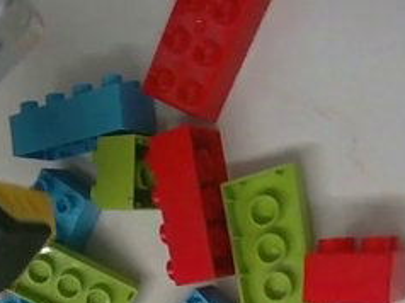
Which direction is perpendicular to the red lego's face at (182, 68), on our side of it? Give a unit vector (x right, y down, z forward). [-0.41, -0.10, -0.91]
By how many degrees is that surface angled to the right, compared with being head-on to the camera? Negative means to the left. -26
